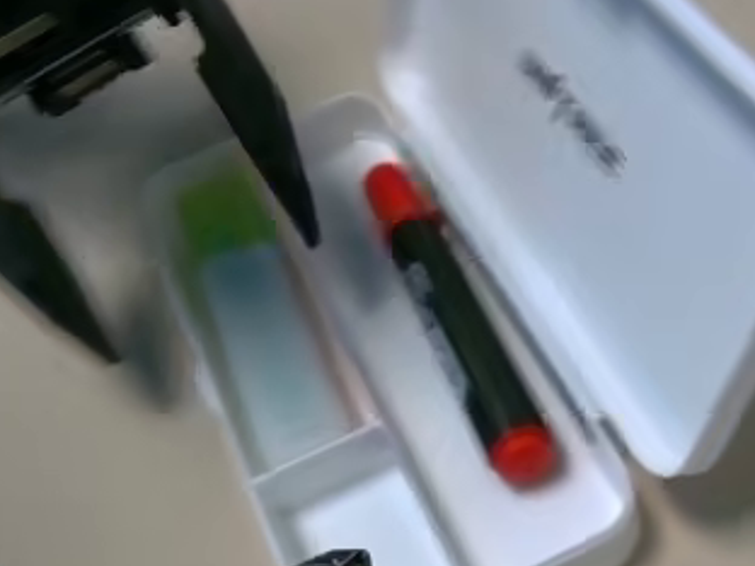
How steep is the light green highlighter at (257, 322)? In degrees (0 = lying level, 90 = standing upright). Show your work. Ends: upper (206, 173); lower (305, 460)
Axis, lower to upper (right, down, forward): [-0.28, -0.67, 0.69]
Up: [-0.26, -0.69, -0.68]
Result: 4 deg
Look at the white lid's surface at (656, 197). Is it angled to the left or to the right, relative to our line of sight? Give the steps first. Normal (right, down, forward): [-0.95, 0.03, -0.32]
Result: left
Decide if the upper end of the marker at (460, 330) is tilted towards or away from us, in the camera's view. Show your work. Ends: upper (379, 165); lower (535, 483)
Axis, lower to upper (right, down, forward): [-0.27, -0.63, 0.73]
Result: away
